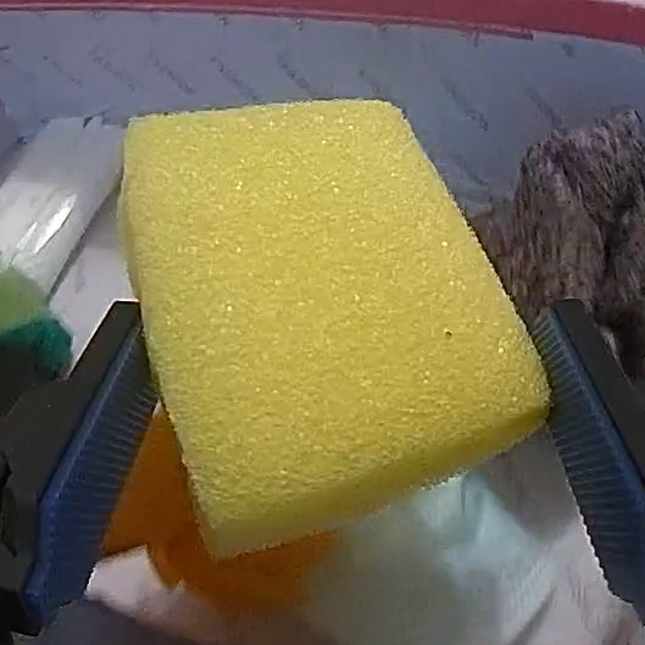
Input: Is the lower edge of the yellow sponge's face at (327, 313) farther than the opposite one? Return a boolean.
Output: False
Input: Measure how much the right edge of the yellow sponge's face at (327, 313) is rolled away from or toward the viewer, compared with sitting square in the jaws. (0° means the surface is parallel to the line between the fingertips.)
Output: Away from the viewer by 4°
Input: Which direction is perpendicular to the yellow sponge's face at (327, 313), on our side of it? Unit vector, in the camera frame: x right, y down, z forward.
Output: x=0.04, y=-0.52, z=-0.85
